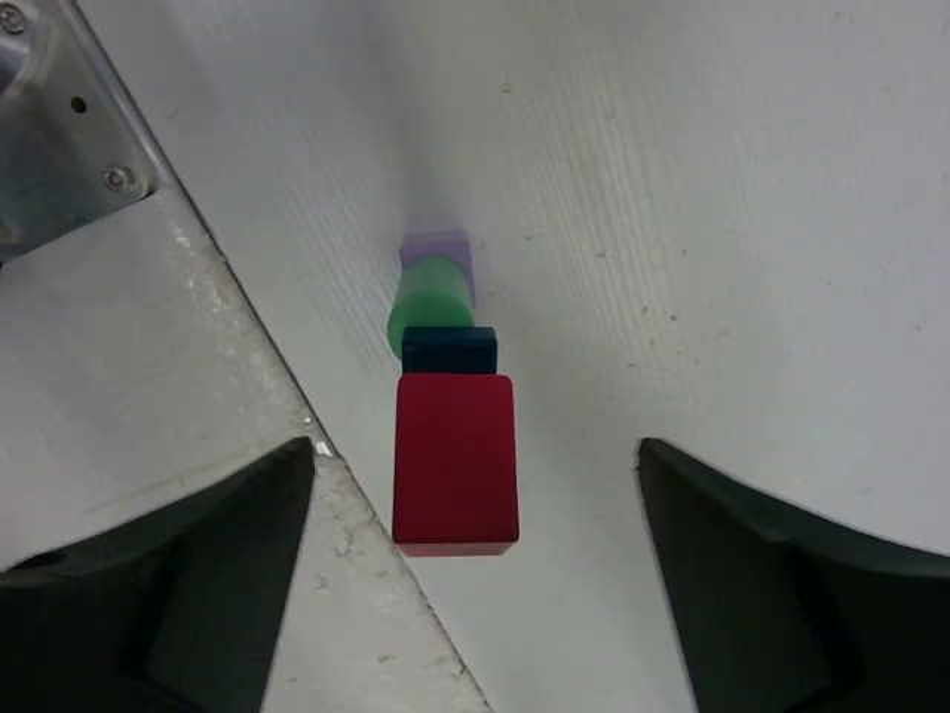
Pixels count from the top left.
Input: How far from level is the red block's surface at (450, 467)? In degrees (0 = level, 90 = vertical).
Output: 41°.
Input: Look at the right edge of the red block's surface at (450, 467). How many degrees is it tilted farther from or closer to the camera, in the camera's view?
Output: 5° farther from the camera.
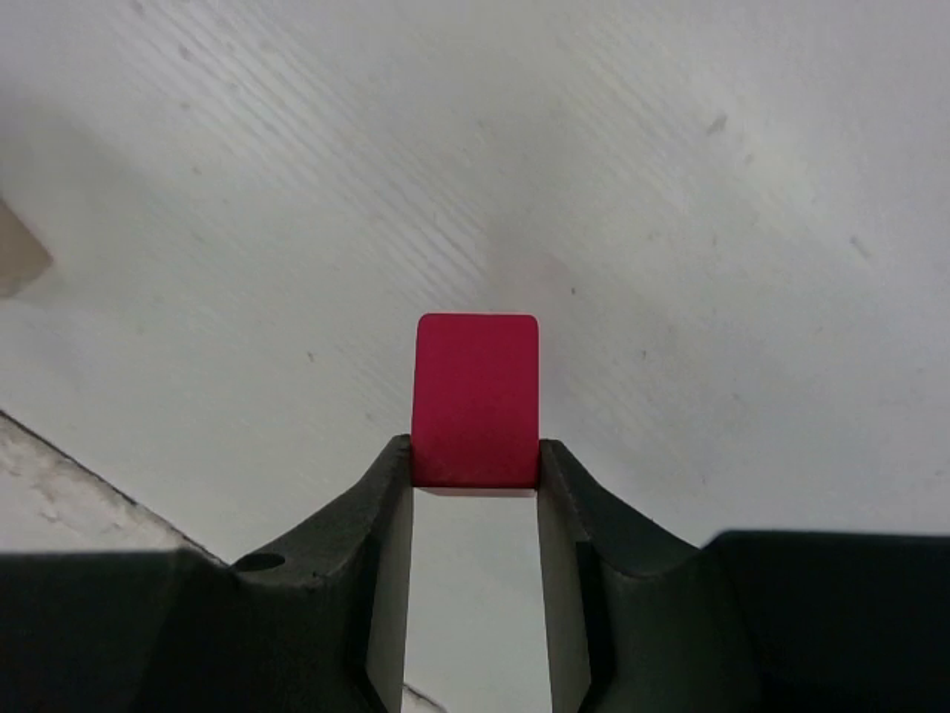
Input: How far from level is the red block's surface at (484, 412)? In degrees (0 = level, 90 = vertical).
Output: 34°.
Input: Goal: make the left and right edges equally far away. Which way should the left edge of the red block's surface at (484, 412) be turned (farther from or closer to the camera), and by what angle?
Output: Turn it 2° closer to the camera.
